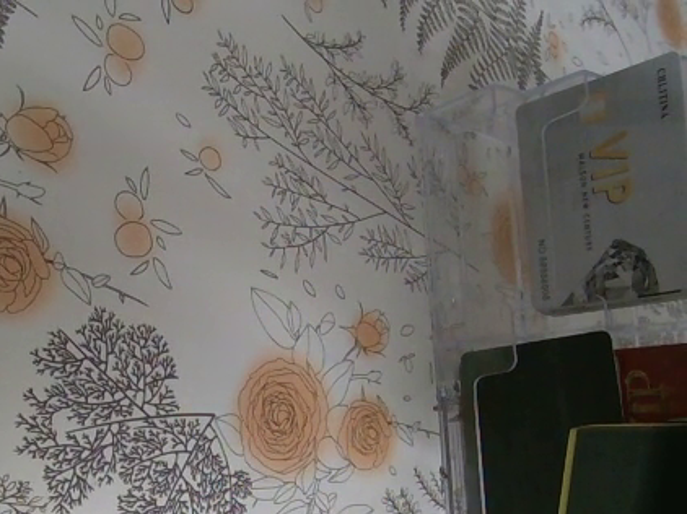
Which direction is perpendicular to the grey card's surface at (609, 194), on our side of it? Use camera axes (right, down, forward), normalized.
(-0.48, -0.08, -0.87)
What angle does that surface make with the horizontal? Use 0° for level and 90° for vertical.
76 degrees
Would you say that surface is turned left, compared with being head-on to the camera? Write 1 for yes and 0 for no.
1
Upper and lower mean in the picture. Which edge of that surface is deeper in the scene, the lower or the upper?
the upper edge
